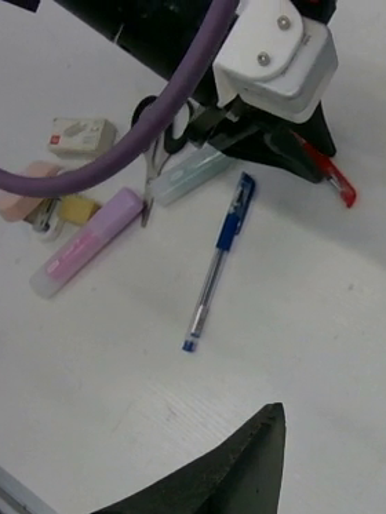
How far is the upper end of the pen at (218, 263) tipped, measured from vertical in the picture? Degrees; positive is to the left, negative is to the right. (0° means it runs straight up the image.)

-20

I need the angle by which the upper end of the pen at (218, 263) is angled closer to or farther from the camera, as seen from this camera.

6° farther from the camera

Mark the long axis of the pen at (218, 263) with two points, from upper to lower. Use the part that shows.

(250, 175) and (186, 351)

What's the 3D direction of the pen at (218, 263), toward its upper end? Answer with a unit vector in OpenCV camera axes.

(0.34, -0.93, 0.10)

